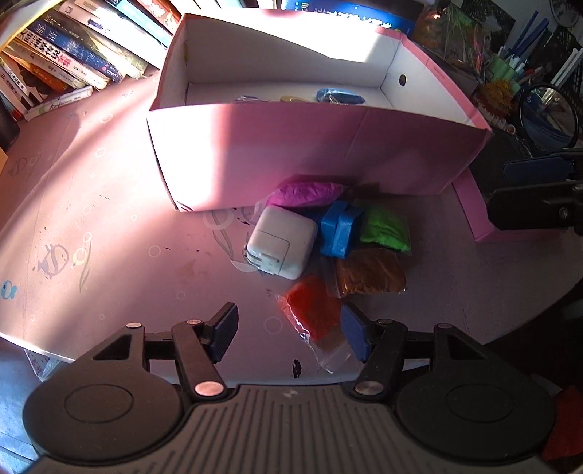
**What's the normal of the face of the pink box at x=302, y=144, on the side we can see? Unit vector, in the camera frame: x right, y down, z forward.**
(0.19, 0.89, -0.41)

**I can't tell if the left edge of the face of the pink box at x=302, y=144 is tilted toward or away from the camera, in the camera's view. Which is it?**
toward

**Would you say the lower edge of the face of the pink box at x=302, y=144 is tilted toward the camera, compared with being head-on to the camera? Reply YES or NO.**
NO

